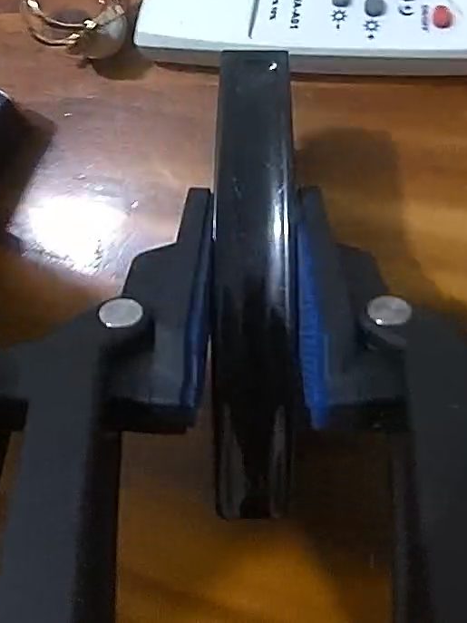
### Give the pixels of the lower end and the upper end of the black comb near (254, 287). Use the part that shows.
(249, 518) and (259, 50)

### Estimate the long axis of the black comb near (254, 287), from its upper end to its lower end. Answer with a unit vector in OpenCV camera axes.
[-0.03, 0.99, -0.13]

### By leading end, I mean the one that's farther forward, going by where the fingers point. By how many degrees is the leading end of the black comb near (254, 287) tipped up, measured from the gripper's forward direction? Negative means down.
42

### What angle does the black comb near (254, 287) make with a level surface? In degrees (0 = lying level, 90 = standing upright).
4 degrees

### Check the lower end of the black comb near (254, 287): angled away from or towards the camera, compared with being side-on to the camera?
towards

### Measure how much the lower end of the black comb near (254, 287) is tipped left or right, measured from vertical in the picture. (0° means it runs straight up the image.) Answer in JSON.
{"direction": "left", "degrees": 1}

